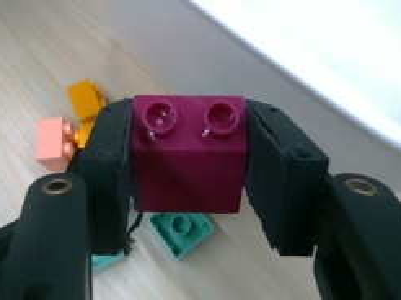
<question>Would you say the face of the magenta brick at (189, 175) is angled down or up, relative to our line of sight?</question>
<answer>down</answer>
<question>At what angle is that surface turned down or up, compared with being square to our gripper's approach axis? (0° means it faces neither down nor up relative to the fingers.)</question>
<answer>down by 13 degrees</answer>
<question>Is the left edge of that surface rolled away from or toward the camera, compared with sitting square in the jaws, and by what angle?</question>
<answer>away by 3 degrees</answer>
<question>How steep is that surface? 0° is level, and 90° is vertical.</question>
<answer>57 degrees</answer>
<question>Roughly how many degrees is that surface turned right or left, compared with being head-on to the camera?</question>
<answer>right by 2 degrees</answer>
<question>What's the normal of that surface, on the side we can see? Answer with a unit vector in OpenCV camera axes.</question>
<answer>(0.05, 0.62, -0.78)</answer>
